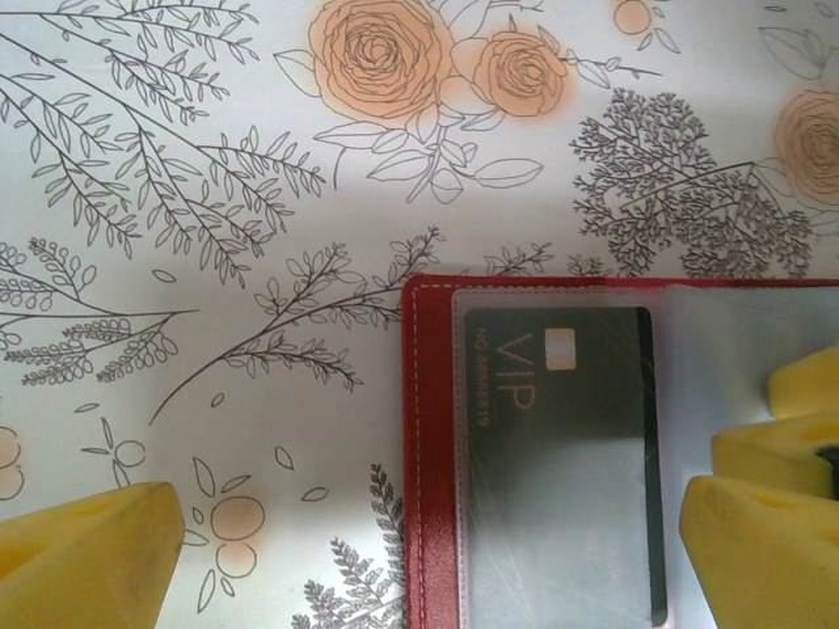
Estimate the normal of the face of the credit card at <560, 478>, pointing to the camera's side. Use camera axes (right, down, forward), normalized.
x=0.18, y=-0.01, z=-0.98
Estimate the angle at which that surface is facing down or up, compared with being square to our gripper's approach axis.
up by 26 degrees
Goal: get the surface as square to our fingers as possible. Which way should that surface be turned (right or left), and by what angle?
turn it left by 13 degrees
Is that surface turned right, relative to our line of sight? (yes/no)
yes
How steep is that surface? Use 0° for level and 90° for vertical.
4 degrees
